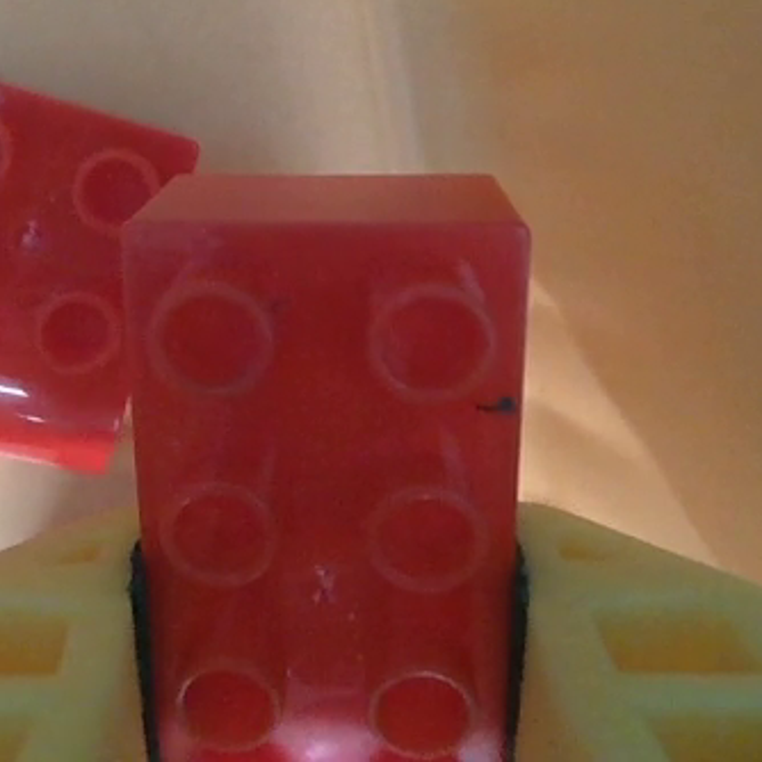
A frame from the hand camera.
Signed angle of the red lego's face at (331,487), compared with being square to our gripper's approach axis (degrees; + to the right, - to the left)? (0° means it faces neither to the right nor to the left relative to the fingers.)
-2

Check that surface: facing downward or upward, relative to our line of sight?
downward

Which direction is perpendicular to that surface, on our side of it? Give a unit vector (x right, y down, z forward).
(0.03, 0.36, -0.93)

